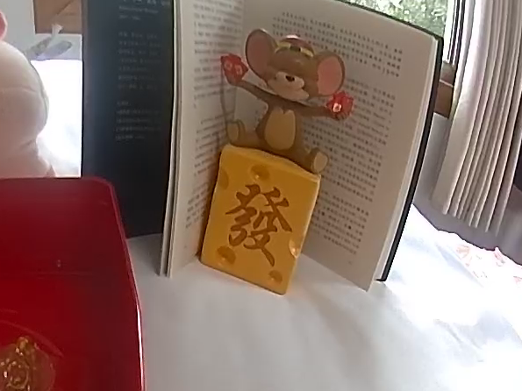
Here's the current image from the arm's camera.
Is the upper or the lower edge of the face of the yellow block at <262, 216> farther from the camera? The lower edge
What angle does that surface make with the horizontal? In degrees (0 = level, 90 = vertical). 83°
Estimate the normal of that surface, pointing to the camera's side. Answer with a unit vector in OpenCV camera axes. [-0.13, 0.22, -0.97]
